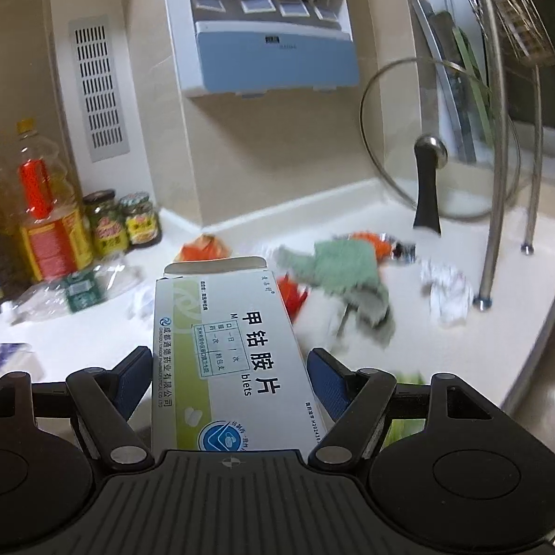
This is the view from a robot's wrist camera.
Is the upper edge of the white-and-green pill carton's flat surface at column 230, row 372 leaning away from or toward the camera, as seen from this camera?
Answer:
away
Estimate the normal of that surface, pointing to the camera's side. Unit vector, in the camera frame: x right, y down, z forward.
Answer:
x=0.03, y=-0.74, z=-0.67
